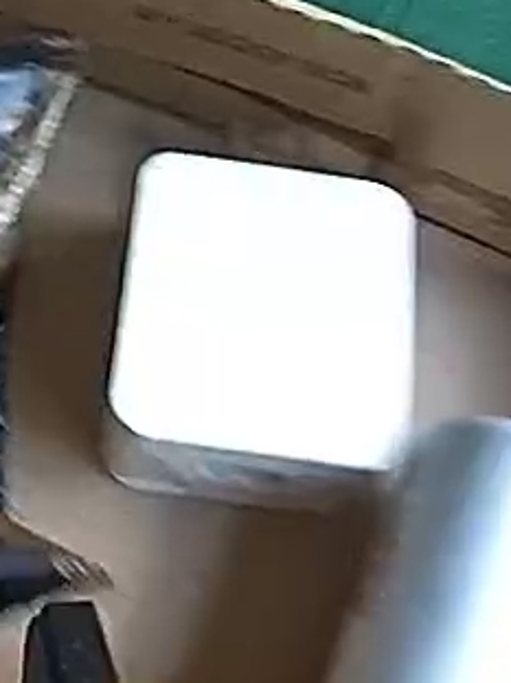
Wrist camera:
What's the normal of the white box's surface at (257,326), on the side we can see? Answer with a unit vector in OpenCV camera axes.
(0.14, -0.41, -0.90)

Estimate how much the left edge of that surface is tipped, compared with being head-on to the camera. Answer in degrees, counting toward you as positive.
9

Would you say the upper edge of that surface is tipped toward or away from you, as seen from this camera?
away

